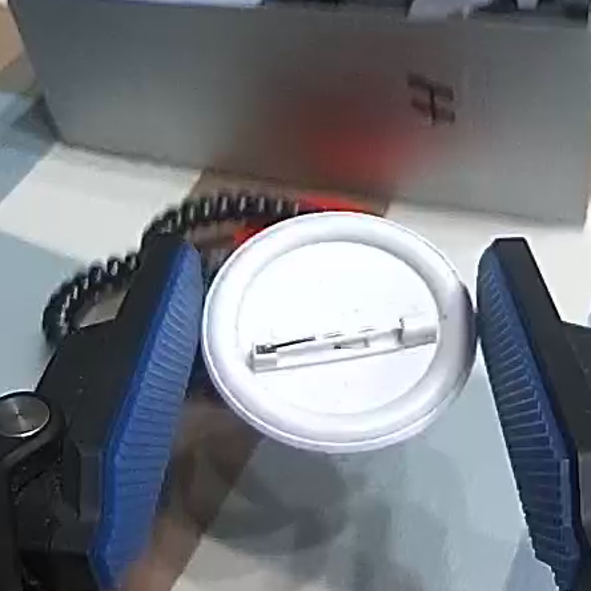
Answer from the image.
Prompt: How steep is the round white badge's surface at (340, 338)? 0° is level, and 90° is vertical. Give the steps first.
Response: Normal (right, down, forward): (-0.03, -0.48, -0.88)
Up: (-0.18, -0.63, -0.75)
Result: 14°

